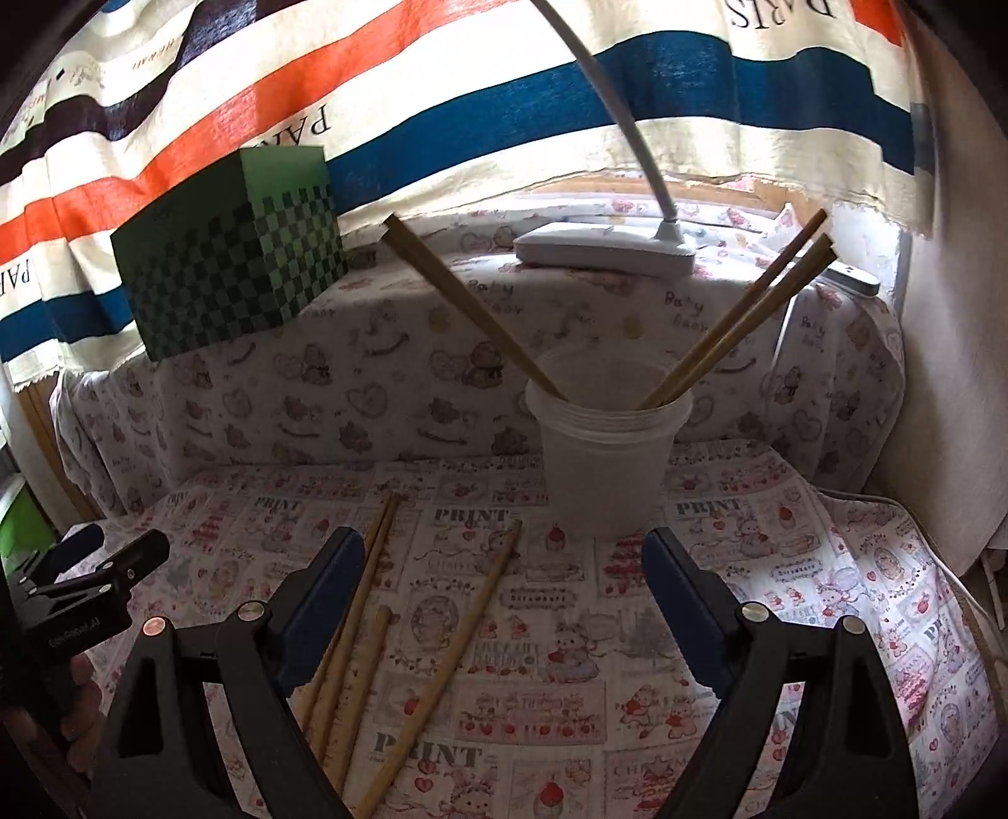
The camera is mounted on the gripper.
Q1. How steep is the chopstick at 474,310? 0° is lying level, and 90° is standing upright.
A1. 54 degrees

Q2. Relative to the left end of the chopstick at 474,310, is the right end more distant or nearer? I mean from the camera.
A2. more distant

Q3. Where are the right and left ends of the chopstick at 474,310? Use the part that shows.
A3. 563,402 and 383,222

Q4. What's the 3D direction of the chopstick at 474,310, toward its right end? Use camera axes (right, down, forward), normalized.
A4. (0.65, 0.60, 0.46)

